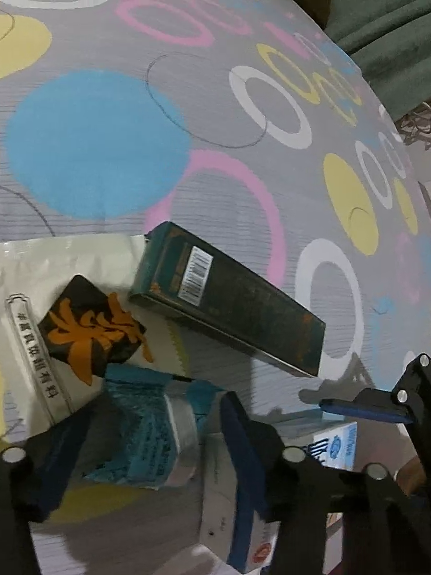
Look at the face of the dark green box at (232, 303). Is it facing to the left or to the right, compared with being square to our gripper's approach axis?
To the right
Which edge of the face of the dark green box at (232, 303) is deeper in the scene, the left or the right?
The right edge
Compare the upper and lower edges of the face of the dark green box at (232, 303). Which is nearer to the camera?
The lower edge
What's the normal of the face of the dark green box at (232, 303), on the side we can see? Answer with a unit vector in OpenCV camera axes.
[0.58, -0.16, -0.80]
